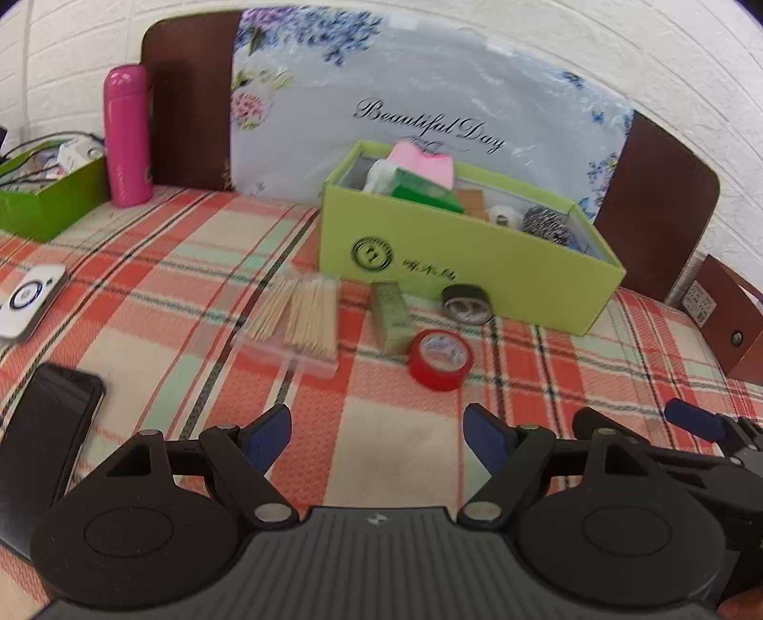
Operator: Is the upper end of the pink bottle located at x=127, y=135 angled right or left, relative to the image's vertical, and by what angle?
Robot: 0°
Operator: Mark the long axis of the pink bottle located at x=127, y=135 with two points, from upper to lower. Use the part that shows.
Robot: x=130, y=64 and x=131, y=206
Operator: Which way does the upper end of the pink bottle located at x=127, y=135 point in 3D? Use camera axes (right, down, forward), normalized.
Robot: (0.19, -0.80, -0.57)
